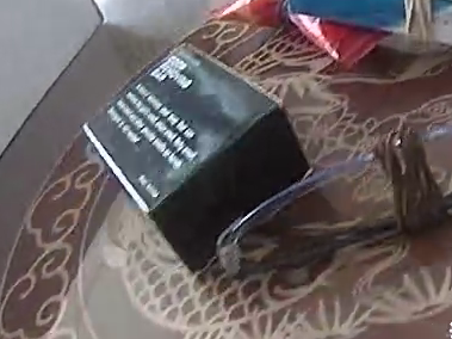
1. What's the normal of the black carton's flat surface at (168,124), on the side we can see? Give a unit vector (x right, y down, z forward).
(-0.48, -0.70, -0.53)
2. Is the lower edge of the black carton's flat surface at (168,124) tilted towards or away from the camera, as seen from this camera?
towards the camera
